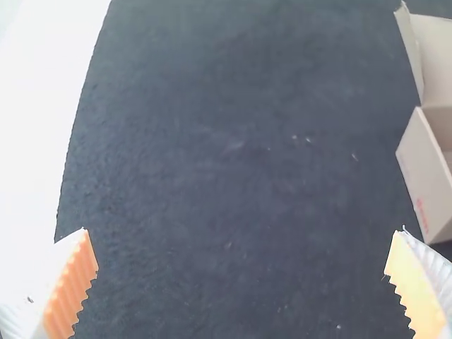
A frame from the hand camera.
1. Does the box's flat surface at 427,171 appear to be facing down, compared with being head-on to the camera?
yes
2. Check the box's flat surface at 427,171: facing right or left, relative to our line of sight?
left
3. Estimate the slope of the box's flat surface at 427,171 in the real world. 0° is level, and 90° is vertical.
90 degrees
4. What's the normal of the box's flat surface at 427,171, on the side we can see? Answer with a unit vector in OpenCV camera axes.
x=-1.00, y=0.10, z=0.00
